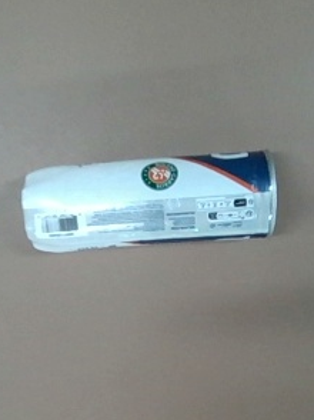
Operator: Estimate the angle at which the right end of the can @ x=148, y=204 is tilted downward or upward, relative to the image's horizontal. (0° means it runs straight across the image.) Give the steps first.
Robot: Ends: right x=276, y=193; left x=24, y=215
Result: Up by 5 degrees
